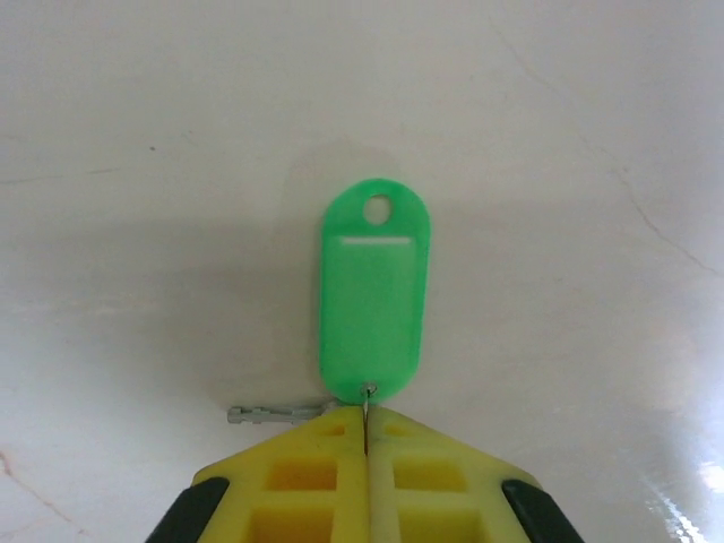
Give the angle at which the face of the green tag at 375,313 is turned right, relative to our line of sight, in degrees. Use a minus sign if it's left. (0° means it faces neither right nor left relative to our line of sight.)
11

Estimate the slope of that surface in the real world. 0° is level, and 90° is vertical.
3°

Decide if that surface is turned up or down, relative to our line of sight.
down

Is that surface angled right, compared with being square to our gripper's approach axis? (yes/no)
yes

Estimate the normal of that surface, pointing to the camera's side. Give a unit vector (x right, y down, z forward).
[0.14, 0.37, -0.92]

